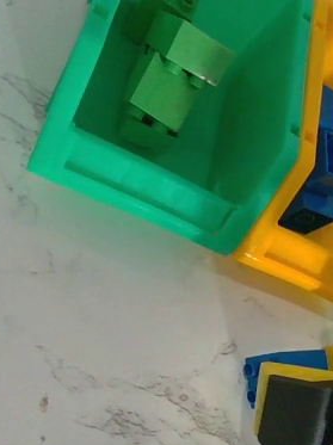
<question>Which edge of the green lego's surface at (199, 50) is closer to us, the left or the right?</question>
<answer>Left.</answer>
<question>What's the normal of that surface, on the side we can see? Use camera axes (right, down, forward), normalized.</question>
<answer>[0.18, 0.45, -0.87]</answer>
